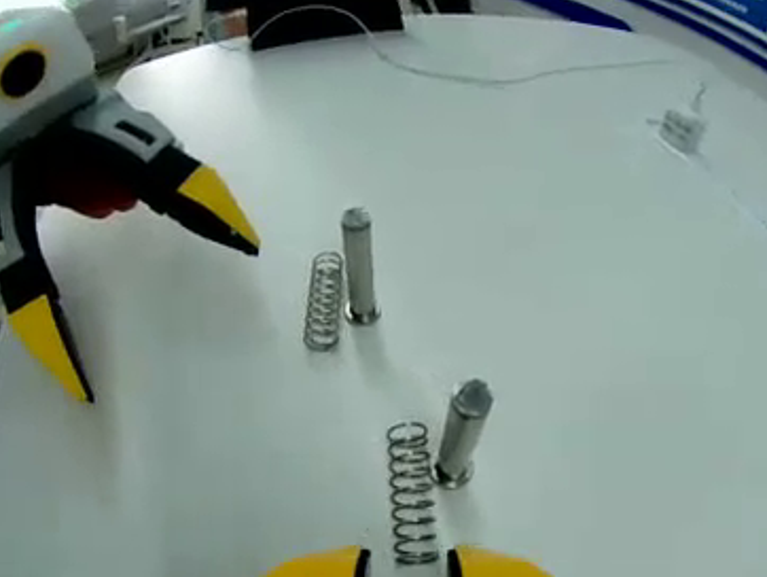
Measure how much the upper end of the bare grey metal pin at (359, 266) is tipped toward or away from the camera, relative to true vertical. Toward the camera by 1 degree.
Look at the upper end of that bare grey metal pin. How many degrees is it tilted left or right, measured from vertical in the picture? Left by 4 degrees.
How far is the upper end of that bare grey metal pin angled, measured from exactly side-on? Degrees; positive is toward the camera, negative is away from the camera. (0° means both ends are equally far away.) 45
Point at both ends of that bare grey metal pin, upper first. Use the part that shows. (355, 208) and (363, 324)
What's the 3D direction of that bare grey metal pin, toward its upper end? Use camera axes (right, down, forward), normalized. (-0.01, -0.68, -0.74)
